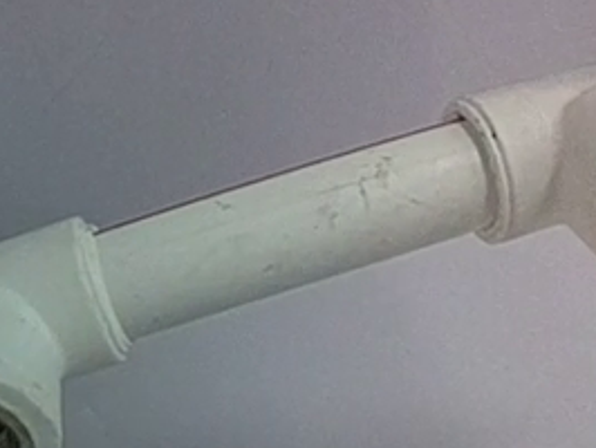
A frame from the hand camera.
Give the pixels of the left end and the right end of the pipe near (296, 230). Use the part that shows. (109, 293) and (484, 170)
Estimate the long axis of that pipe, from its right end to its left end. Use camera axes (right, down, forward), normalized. (-0.93, 0.31, -0.18)
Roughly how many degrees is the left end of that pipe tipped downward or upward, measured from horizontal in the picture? 18° down
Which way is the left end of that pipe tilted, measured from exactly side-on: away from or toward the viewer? Toward
